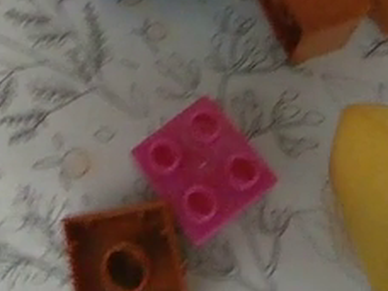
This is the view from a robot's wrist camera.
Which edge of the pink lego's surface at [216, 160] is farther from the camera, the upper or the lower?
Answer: Upper.
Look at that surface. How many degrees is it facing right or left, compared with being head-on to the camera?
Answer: Right by 3 degrees.
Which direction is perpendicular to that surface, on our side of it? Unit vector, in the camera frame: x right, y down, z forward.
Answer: (0.02, -0.22, -0.98)
